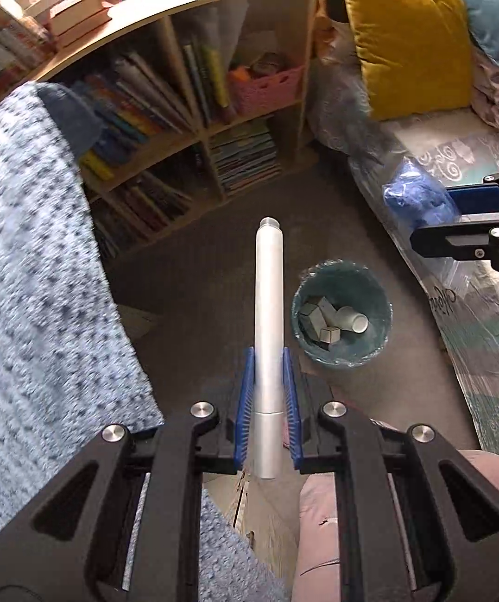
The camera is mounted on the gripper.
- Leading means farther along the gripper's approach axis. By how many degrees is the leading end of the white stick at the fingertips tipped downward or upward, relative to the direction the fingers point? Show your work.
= Ends: upper (x=271, y=217); lower (x=266, y=478)
Axis, lower to upper (right, down, forward): (0.04, -0.96, 0.26)
Fingers: (0.05, -0.30, 0.95)
Result: upward by 57 deg
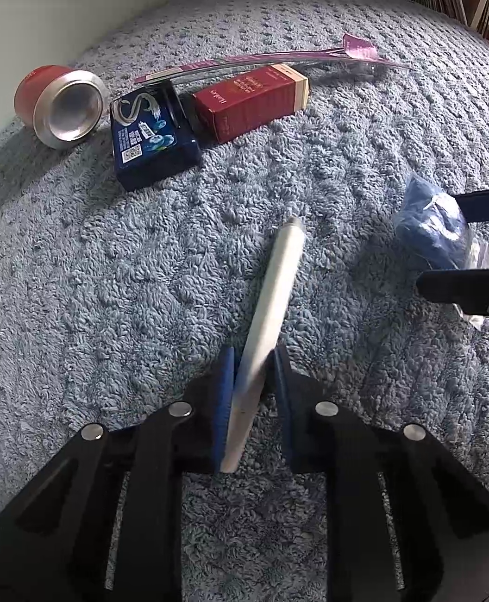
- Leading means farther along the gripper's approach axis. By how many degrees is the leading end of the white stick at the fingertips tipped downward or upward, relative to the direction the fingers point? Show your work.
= Ends: upper (x=294, y=216); lower (x=224, y=472)
Axis, lower to upper (right, down, forward): (0.27, -0.95, 0.18)
Fingers: (0.02, -0.30, 0.95)
Result: upward by 62 deg
